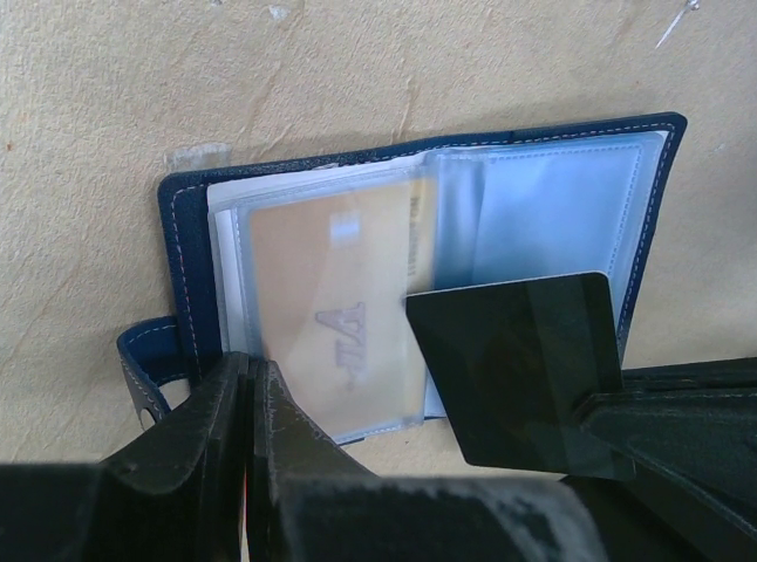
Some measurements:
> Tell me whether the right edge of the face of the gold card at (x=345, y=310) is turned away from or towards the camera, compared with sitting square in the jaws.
away
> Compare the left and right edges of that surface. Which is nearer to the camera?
left
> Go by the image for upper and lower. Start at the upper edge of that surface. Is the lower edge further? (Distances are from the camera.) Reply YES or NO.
YES
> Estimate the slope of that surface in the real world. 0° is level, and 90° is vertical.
2 deg
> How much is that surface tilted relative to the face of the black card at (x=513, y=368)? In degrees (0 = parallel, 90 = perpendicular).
41 deg
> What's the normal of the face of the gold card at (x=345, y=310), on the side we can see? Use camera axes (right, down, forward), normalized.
x=0.43, y=0.40, z=-0.81
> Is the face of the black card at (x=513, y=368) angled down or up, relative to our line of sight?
down
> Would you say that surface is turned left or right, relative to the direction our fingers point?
left
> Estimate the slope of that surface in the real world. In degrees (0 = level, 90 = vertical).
43 deg
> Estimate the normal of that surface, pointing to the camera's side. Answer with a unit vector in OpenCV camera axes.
x=-0.26, y=0.51, z=-0.82
